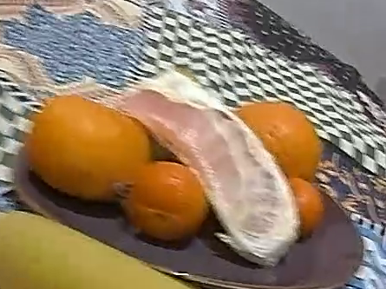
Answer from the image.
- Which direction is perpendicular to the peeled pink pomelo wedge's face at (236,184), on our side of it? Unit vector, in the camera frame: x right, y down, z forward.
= x=0.29, y=-0.58, z=-0.76
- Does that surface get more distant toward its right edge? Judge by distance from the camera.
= yes
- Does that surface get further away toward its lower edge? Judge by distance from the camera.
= no
